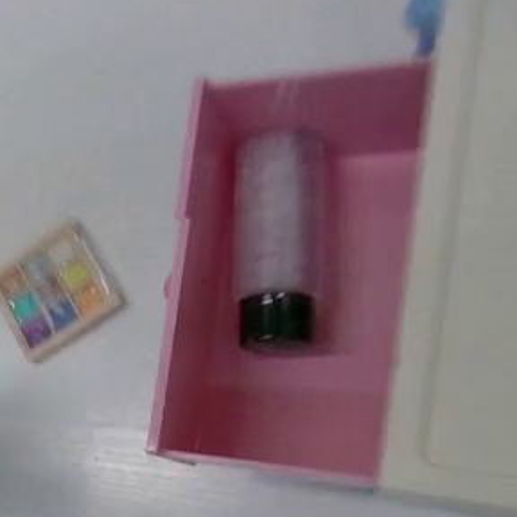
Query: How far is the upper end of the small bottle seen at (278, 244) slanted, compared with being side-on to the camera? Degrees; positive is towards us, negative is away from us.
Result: -19
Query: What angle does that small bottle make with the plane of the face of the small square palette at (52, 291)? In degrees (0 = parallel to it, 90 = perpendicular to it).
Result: 1°
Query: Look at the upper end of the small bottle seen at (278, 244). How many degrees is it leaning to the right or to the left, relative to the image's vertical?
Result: right by 2°
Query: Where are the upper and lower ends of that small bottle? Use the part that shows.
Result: (282, 131) and (274, 351)
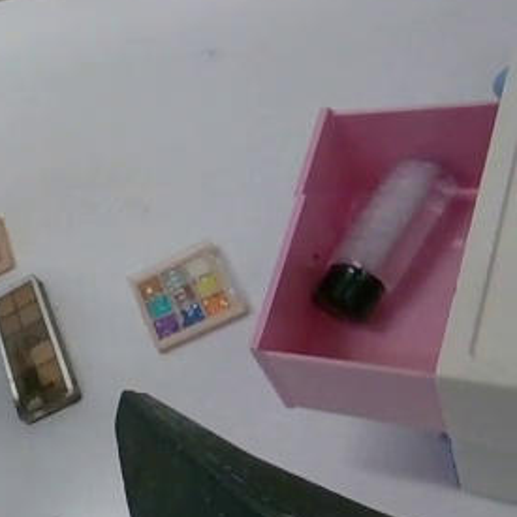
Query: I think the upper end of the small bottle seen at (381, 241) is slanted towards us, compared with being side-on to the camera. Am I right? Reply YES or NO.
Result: NO
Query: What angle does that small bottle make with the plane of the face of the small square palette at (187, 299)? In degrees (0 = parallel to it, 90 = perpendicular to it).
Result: 3°
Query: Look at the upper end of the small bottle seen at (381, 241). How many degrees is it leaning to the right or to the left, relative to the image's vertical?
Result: right by 34°
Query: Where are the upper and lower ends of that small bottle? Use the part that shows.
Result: (434, 163) and (332, 314)
